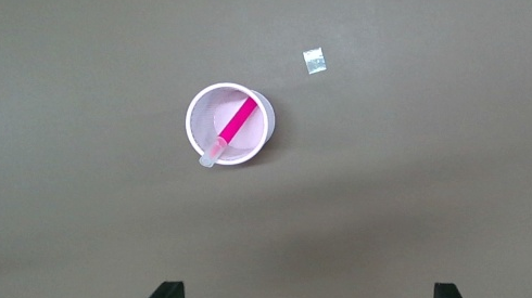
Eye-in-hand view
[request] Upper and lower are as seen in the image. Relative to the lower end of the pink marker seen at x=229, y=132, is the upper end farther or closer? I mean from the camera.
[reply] farther
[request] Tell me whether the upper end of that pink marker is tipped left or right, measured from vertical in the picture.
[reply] right
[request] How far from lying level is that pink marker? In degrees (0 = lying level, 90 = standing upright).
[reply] 50 degrees
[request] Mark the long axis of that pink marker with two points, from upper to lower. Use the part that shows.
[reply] x=253, y=99 and x=204, y=166
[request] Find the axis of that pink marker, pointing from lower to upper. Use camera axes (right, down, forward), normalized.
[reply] [0.40, -0.66, 0.64]
